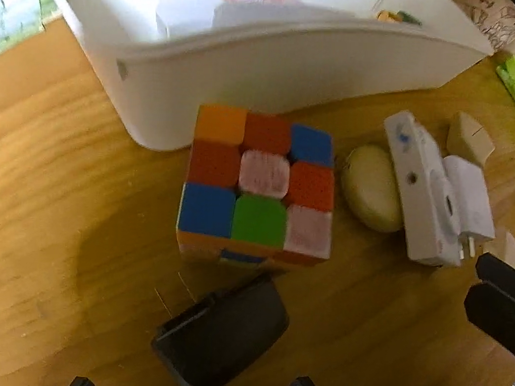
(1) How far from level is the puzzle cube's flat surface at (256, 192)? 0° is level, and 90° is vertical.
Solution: 1°
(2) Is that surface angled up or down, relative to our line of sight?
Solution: Up
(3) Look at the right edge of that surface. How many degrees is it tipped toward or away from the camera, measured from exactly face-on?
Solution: Away from the camera by 15°
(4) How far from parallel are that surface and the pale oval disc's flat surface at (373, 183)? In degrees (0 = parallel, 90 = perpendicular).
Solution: 11°
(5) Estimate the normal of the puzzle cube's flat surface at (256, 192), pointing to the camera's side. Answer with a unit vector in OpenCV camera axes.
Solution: x=0.25, y=-0.34, z=-0.91
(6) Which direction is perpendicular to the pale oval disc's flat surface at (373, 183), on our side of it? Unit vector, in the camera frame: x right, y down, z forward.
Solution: x=0.07, y=-0.36, z=-0.93
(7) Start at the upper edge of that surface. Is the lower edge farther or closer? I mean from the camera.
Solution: Closer
